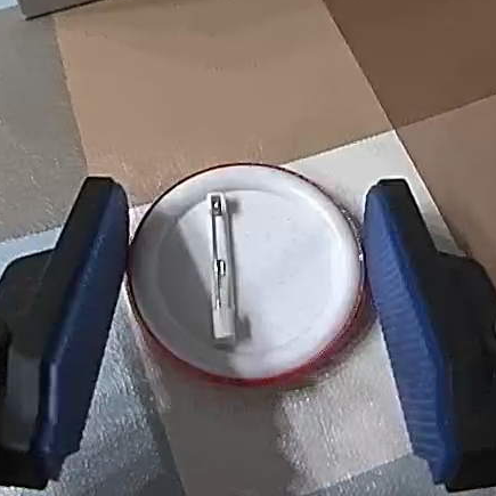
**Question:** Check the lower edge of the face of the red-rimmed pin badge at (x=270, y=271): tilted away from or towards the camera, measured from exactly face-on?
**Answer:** towards

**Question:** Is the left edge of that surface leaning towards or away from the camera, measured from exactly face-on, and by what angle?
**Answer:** 4 degrees towards

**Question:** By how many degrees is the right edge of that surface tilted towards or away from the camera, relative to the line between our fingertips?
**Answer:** 1 degree away

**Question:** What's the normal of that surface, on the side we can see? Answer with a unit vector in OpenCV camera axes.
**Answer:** x=0.03, y=-0.30, z=-0.95

